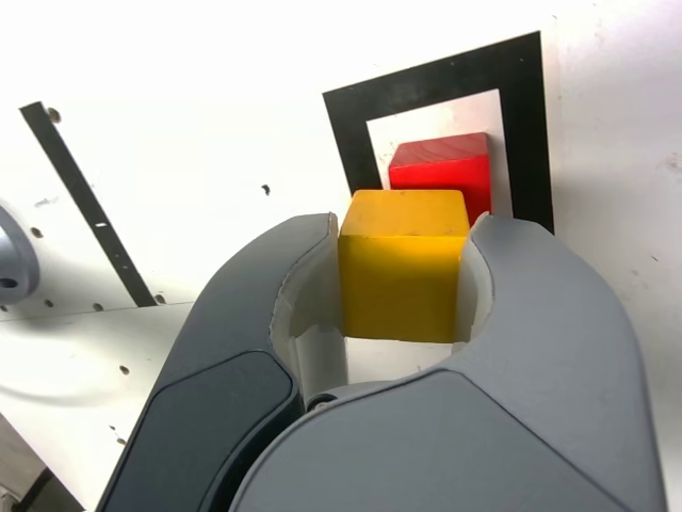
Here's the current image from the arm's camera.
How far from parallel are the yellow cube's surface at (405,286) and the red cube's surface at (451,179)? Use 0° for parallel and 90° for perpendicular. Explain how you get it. Normal (right, down, forward): (-0.19, 0.33, -0.92)
Other normal: (-0.23, 0.42, -0.88)
Result: 6°
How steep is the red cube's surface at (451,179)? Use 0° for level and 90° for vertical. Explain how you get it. Normal (right, down, forward): (-0.23, 0.42, -0.88)
Up: (-0.25, 0.49, -0.84)
Result: 5°
